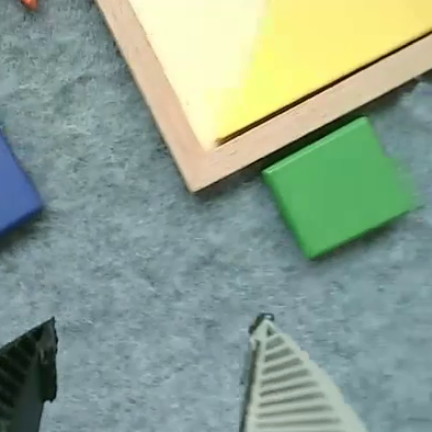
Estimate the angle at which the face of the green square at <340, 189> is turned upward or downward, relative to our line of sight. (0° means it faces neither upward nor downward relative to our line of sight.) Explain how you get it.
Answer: Normal (right, down, forward): (0.08, 0.07, -0.99)
Result: 1° downward
